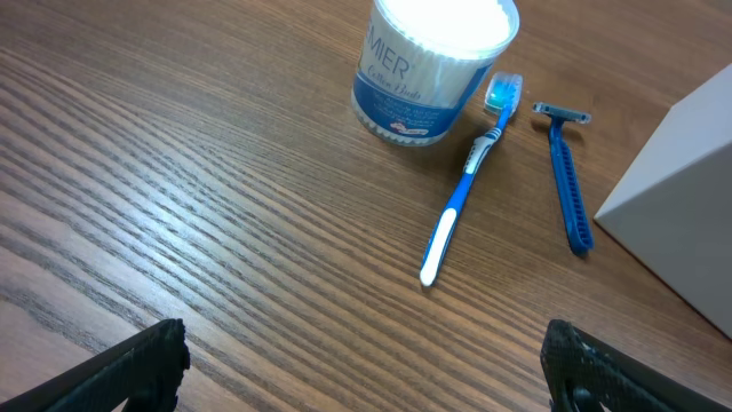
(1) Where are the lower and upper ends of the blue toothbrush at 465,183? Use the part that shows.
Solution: 419,284 and 516,74
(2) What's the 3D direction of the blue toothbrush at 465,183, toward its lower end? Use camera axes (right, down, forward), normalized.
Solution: (-0.46, 0.73, -0.51)
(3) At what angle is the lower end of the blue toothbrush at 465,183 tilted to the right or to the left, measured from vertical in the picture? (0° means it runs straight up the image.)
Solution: 25 degrees left
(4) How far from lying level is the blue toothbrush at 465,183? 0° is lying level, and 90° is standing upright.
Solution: 0 degrees
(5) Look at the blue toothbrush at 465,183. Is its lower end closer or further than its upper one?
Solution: closer
